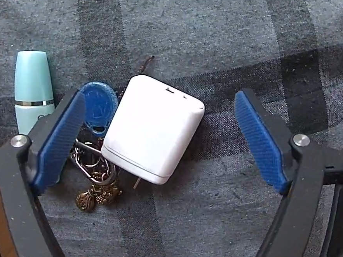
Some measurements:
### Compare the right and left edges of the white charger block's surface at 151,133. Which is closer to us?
Right

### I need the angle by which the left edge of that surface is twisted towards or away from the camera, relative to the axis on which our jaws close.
Away by 11°

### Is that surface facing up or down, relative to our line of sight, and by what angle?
Down by 16°

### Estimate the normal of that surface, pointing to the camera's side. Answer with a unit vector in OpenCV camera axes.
x=-0.14, y=0.24, z=-0.96

